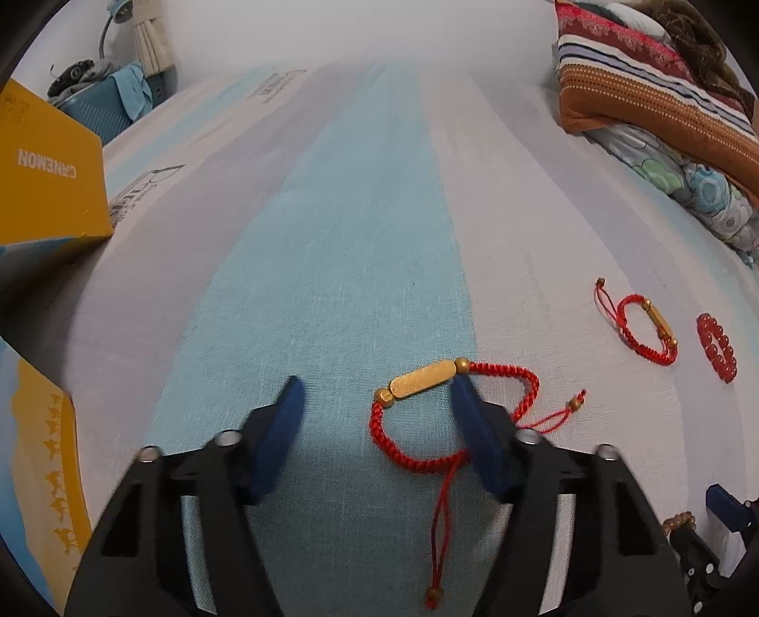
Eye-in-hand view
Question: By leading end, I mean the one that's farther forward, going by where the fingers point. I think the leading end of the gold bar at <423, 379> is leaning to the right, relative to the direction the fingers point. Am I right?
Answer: Yes.

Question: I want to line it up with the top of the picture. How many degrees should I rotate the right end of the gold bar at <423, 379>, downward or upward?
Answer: Turn it 22° down.

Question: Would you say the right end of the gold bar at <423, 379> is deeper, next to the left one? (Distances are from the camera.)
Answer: Yes.

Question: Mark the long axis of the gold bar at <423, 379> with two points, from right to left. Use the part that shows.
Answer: <455, 365> and <390, 391>

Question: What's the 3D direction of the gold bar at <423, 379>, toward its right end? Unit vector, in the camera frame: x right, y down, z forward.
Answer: [0.93, -0.29, 0.23]

